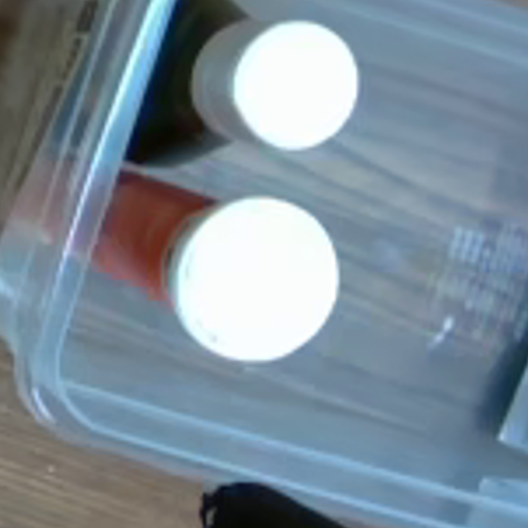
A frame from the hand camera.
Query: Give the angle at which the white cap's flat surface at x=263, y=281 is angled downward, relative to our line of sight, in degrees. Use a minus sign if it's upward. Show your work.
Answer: Normal (right, down, forward): x=0.54, y=0.11, z=-0.83
Result: 9
